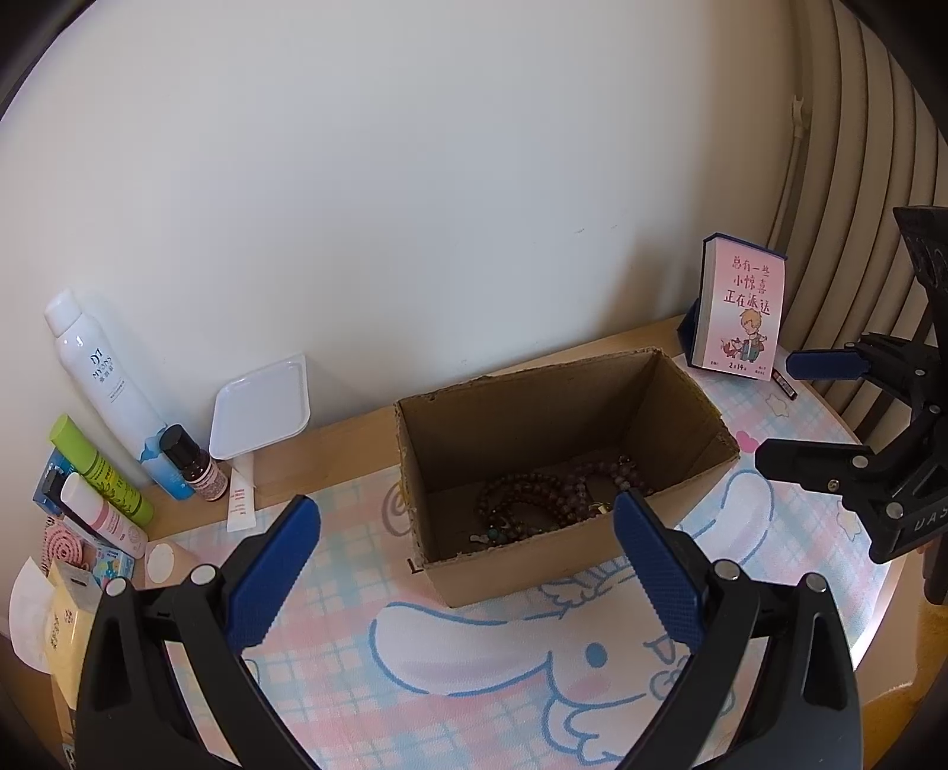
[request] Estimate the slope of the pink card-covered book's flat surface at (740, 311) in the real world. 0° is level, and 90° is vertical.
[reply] 62 degrees
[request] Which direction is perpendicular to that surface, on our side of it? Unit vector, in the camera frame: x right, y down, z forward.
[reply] [-0.23, 0.25, -0.94]
